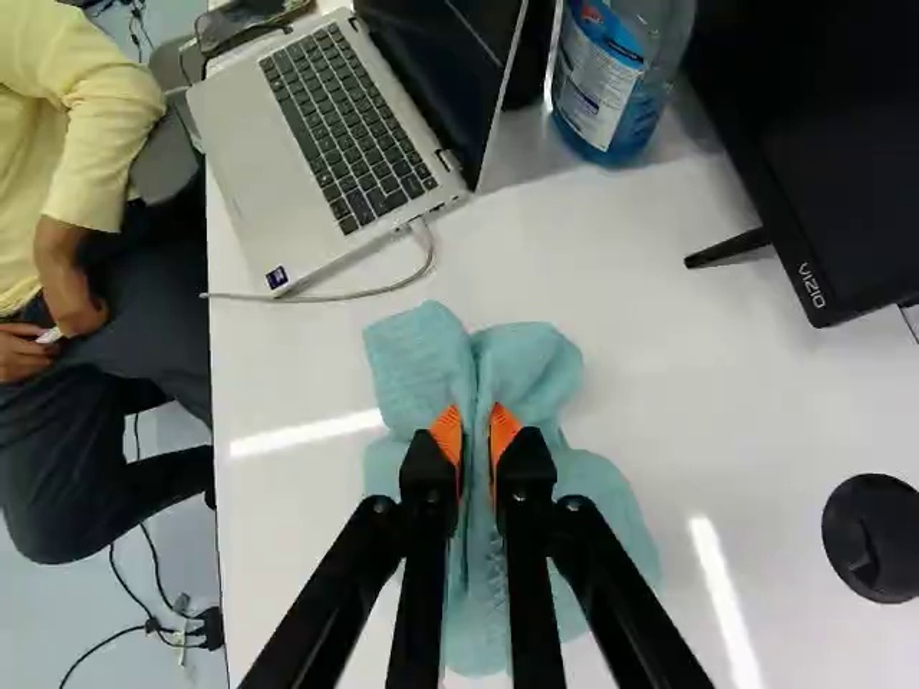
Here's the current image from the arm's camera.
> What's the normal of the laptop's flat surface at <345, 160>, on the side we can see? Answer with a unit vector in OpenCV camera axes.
[-0.14, -0.27, -0.95]
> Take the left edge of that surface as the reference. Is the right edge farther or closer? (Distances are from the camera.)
Closer
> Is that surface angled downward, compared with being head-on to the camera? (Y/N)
N
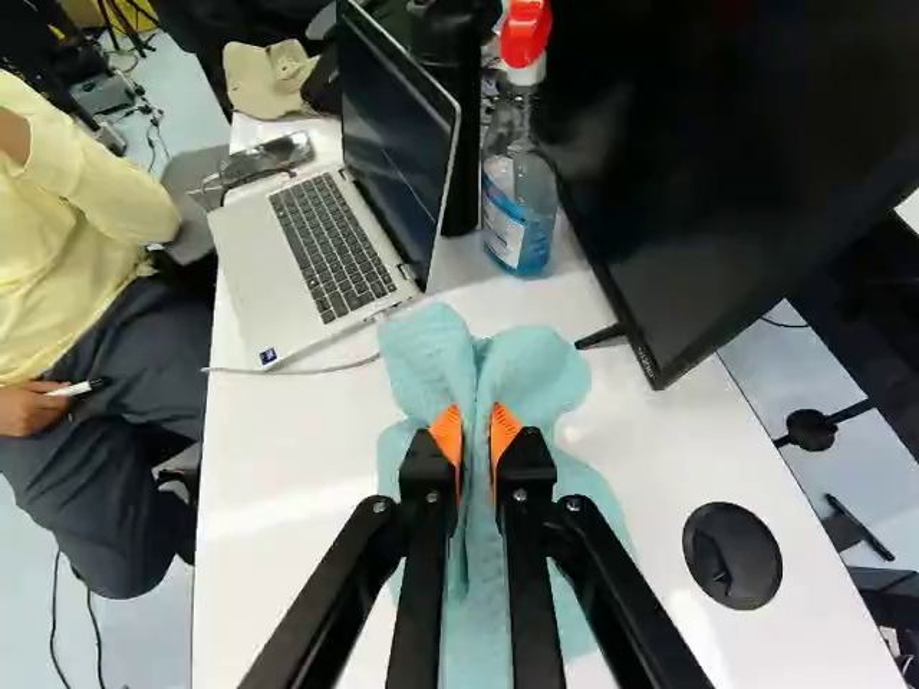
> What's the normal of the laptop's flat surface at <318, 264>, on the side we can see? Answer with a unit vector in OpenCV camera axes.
[-0.08, -0.46, -0.89]
